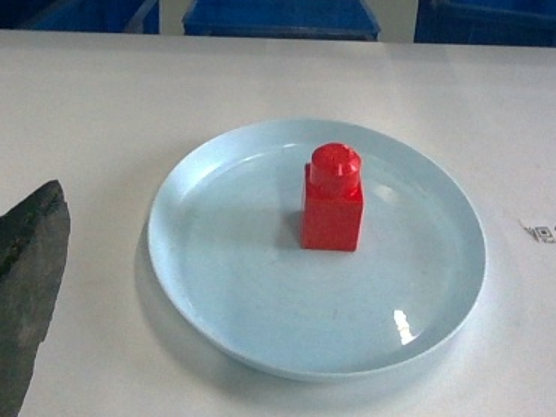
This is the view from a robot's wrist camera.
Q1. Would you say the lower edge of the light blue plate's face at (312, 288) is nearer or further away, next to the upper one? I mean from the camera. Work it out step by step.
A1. Normal (right, down, forward): [0.02, -0.71, -0.70]
Result: nearer

